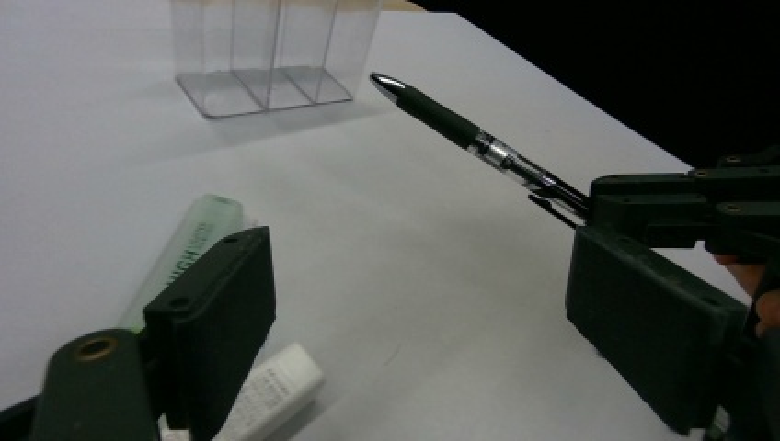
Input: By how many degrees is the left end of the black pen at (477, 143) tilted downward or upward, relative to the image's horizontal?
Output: 33 deg up
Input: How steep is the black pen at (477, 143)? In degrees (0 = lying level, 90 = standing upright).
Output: 8 deg
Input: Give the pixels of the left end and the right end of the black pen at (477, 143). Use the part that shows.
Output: (370, 74) and (589, 215)
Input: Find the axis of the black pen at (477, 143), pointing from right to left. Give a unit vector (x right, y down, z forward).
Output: x=-0.85, y=-0.52, z=-0.07
